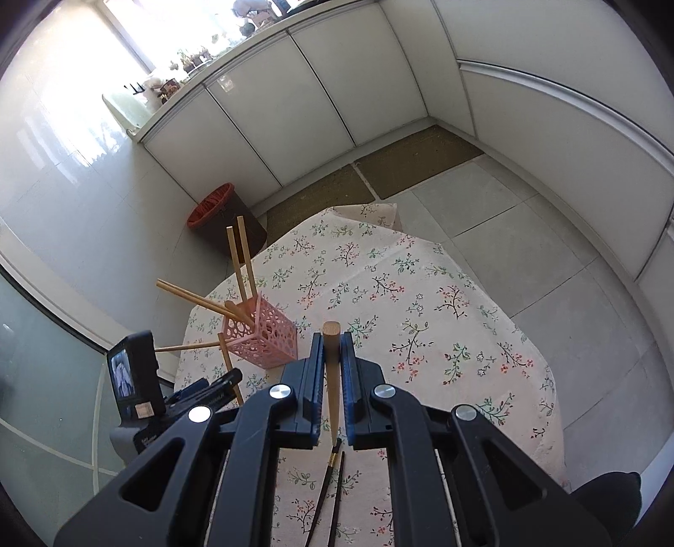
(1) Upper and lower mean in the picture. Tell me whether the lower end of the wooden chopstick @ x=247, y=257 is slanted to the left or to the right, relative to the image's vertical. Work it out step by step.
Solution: Ends: lower x=255, y=298; upper x=240, y=215
Result: to the right
